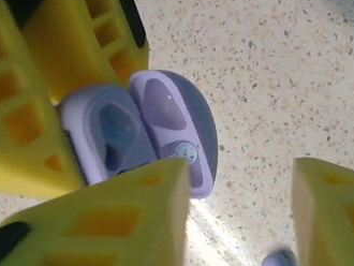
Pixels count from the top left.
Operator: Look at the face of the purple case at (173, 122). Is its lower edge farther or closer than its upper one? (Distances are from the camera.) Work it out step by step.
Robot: Normal (right, down, forward): (-0.52, 0.39, -0.76)
Result: Farther.
